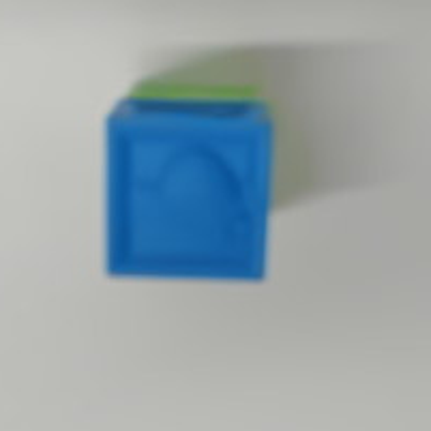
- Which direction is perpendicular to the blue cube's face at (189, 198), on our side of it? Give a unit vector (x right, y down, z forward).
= x=-0.01, y=0.20, z=-0.98
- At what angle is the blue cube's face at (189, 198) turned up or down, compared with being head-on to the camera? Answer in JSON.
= {"direction": "down", "degrees": 11}
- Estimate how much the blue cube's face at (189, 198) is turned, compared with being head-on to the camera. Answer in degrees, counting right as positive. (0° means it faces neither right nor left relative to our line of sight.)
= -2
